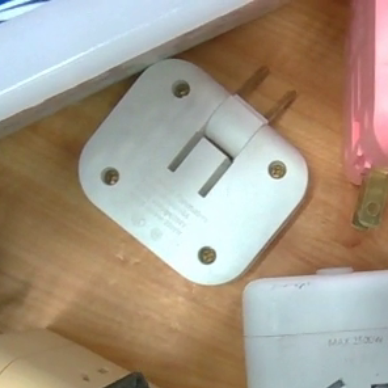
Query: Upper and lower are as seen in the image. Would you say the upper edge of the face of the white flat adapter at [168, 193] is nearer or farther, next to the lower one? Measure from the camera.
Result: Farther
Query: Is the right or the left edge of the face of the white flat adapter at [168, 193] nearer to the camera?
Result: The right edge
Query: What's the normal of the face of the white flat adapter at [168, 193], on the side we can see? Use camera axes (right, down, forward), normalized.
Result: [-0.15, -0.16, -0.98]
